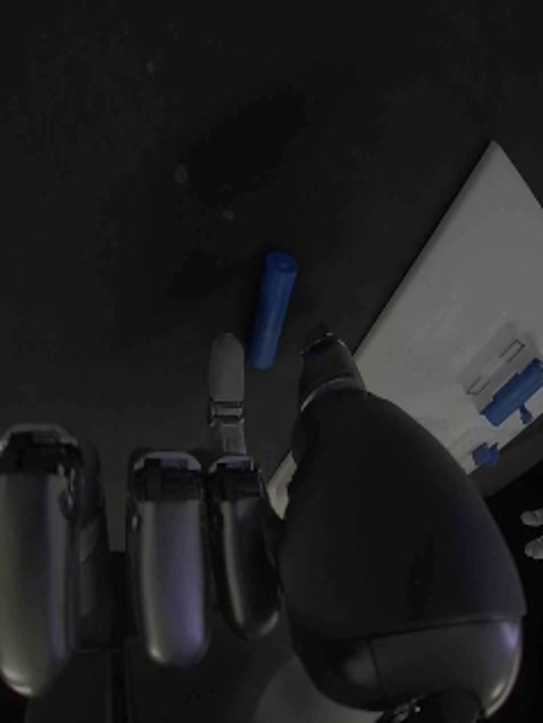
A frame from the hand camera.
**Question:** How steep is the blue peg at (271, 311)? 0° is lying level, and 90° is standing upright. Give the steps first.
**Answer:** Ends: lower (258, 369); upper (284, 253)
Axis, upper to lower (right, down, forward): x=-0.22, y=0.72, z=0.66
Up: x=0.18, y=0.74, z=-0.65
Result: 3°

